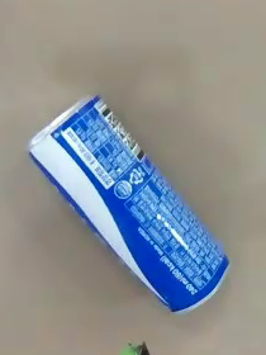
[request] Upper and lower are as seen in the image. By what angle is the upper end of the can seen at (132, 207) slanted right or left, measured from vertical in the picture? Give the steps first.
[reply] Ends: upper (59, 115); lower (209, 296)
Result: Left by 39 degrees
